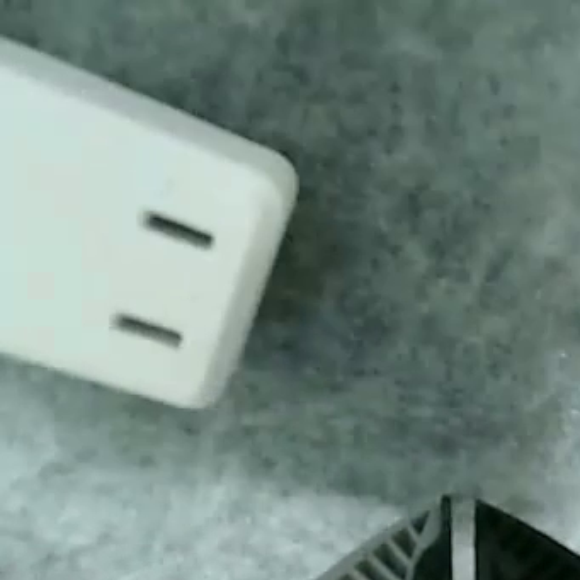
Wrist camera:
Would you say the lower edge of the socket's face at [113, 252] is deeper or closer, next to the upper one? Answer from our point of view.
Deeper

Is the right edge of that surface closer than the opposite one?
Yes

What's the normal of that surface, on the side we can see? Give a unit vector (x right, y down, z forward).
[-0.14, 0.35, -0.92]

